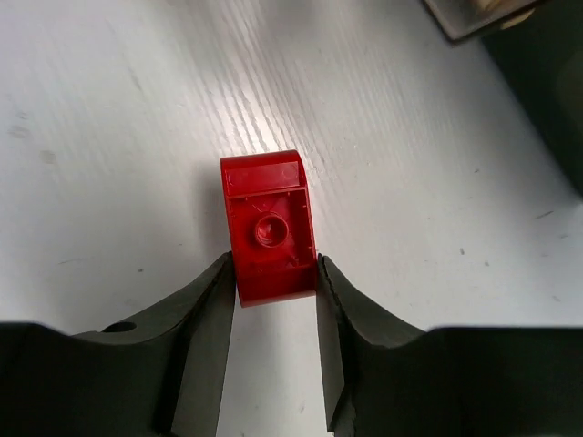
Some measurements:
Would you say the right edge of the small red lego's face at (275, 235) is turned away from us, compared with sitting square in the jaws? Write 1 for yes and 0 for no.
1
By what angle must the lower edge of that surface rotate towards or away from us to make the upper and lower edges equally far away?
Turn it 8 degrees towards us.
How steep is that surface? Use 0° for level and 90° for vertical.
6 degrees.
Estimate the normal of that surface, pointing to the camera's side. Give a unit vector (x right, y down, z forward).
x=0.16, y=0.09, z=-0.98
